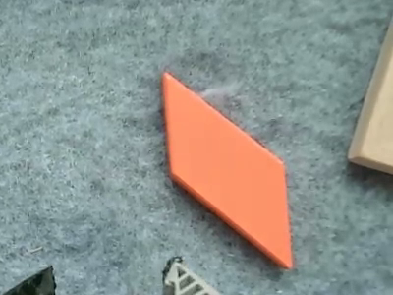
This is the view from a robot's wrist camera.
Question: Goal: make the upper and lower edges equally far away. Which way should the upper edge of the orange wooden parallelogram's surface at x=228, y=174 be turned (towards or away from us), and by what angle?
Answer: Turn it towards us by 6°

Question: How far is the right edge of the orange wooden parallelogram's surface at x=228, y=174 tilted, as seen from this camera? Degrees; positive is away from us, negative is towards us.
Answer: 11

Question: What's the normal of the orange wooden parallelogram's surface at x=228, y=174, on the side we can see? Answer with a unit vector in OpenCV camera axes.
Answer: x=0.13, y=-0.17, z=-0.98

